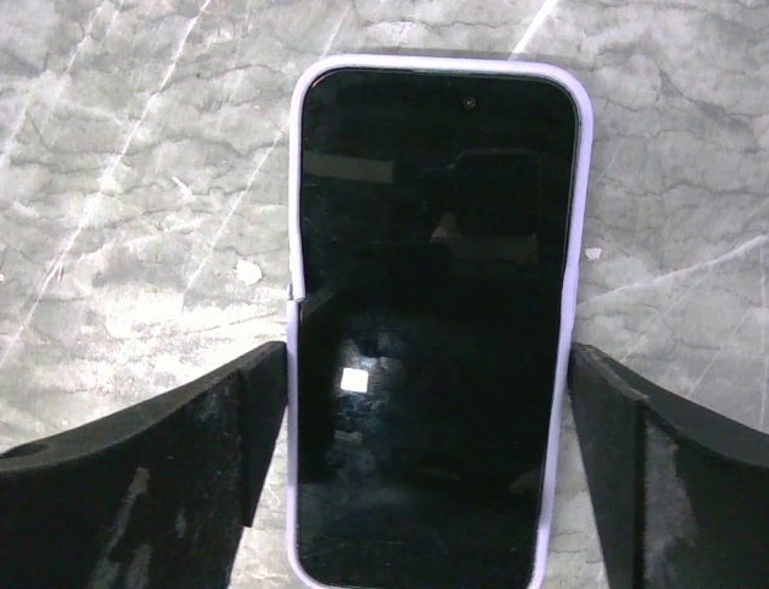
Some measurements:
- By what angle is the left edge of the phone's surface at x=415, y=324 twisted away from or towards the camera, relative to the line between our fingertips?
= 2 deg away
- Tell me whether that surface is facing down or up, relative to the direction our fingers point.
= Up
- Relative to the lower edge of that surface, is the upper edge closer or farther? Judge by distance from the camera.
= Closer
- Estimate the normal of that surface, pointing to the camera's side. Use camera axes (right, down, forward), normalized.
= (-0.16, 0.14, -0.98)
